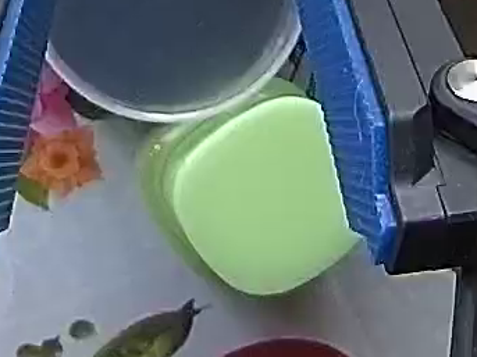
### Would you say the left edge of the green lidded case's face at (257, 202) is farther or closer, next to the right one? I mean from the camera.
Closer.

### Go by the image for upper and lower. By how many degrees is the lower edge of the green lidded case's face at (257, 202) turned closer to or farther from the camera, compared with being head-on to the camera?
10 degrees farther from the camera.

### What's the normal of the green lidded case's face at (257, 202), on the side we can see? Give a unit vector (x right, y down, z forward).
[0.23, 0.15, -0.96]

